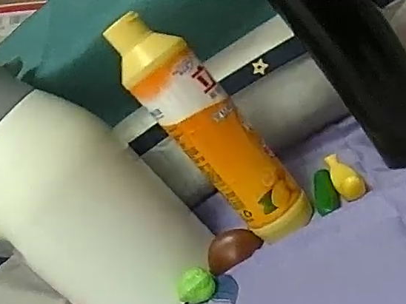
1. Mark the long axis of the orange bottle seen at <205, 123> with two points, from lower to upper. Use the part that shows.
<296, 231> and <114, 22>
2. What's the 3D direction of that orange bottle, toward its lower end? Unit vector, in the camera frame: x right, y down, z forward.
[0.64, 0.75, 0.19]
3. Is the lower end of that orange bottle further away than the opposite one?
Yes.
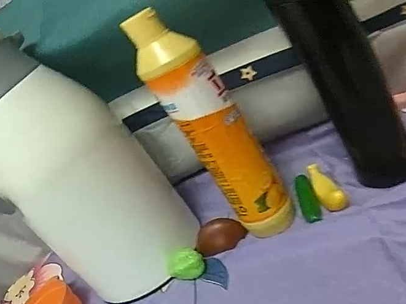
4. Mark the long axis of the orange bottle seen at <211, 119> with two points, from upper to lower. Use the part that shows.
<136, 13> and <277, 233>
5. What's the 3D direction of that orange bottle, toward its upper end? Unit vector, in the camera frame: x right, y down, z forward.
[-0.49, -0.80, -0.34]
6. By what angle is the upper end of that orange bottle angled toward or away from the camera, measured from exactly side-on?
18 degrees toward.
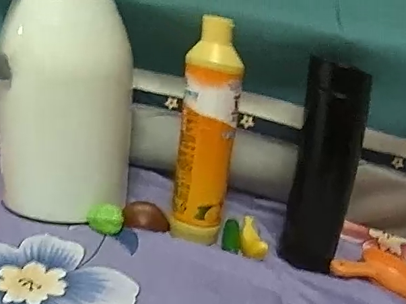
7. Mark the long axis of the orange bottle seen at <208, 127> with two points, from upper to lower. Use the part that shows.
<219, 16> and <191, 240>
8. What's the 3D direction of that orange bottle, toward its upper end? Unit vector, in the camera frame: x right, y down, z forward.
[0.18, -0.96, -0.22]
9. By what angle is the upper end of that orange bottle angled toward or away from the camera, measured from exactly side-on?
10 degrees toward.
